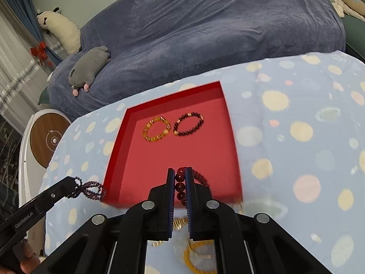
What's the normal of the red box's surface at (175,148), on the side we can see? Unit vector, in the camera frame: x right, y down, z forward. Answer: x=-0.36, y=-0.57, z=-0.74
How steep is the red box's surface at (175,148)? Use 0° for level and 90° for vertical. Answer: 1 degree
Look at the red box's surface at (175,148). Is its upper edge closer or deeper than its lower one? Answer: deeper
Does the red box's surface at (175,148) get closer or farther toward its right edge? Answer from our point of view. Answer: closer
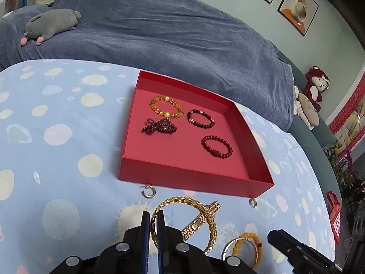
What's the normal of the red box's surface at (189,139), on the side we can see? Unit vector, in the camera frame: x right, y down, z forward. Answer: x=0.39, y=-0.67, z=-0.62
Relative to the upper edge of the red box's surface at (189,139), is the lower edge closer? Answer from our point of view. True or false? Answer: true
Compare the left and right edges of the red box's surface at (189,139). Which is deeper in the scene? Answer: the right edge
